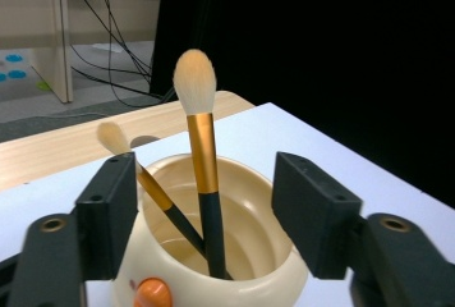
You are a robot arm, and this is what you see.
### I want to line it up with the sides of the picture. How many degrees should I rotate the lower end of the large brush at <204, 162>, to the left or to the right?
Turn it 6° left

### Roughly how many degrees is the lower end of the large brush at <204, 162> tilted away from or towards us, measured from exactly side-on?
8° away

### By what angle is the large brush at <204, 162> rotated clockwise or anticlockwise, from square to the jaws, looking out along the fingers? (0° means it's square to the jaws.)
7° anticlockwise

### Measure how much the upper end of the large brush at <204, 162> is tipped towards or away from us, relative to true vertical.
32° away

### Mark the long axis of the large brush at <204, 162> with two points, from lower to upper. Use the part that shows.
<217, 278> and <192, 49>

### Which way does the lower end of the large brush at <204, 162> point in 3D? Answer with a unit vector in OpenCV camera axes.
x=0.10, y=0.99, z=0.09

